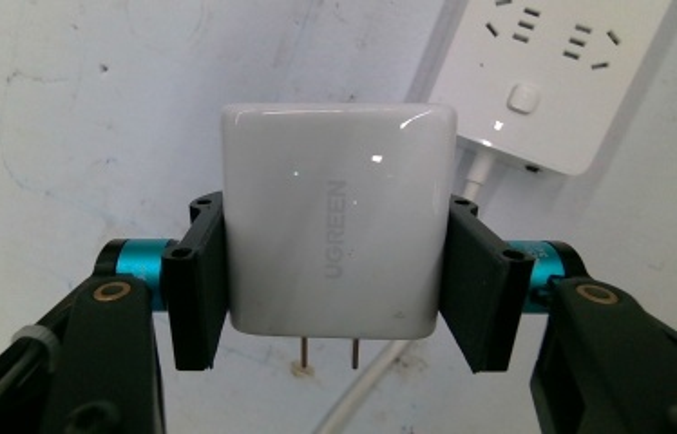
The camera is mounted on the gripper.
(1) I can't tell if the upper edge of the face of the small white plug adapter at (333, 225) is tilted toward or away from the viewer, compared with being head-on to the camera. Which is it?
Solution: Toward the viewer.
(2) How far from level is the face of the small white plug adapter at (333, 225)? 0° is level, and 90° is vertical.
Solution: 6 deg.
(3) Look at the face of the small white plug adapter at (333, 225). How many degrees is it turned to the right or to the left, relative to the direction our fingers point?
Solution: To the left by 5 deg.
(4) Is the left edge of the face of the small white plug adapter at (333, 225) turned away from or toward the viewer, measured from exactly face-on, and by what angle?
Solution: Toward the viewer by 1 deg.
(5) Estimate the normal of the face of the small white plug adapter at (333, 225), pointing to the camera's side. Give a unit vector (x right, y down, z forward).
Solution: (0.03, 0.20, -0.98)
